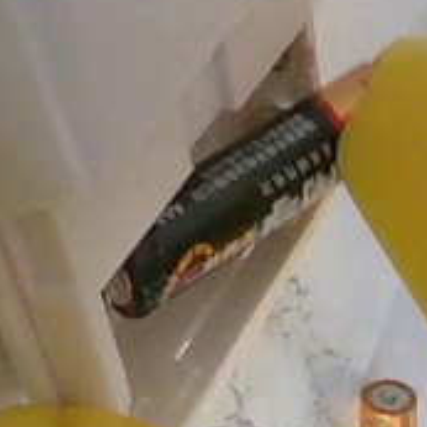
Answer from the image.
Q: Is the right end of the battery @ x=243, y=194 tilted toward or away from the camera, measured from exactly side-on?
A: Away
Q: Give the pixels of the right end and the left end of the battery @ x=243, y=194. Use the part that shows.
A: x=379, y=76 and x=112, y=308
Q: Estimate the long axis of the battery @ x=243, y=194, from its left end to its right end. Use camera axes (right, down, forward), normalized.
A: (0.64, -0.55, 0.54)
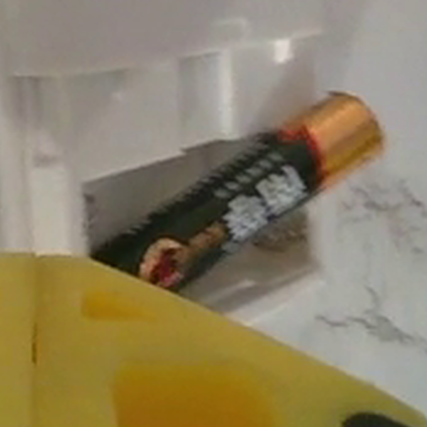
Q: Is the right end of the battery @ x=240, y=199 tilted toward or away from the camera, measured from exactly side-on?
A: Away
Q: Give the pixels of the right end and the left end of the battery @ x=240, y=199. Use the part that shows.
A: x=369, y=109 and x=113, y=287
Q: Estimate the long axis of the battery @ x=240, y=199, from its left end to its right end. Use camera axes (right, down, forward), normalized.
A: (0.69, -0.48, 0.54)
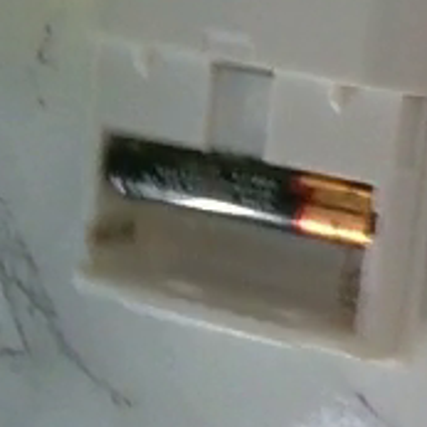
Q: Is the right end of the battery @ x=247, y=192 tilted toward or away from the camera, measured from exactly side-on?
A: Toward
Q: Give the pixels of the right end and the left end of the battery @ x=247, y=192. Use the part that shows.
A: x=377, y=223 and x=103, y=158
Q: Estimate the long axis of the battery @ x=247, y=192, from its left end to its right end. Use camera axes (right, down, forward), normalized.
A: (0.79, 0.21, -0.58)
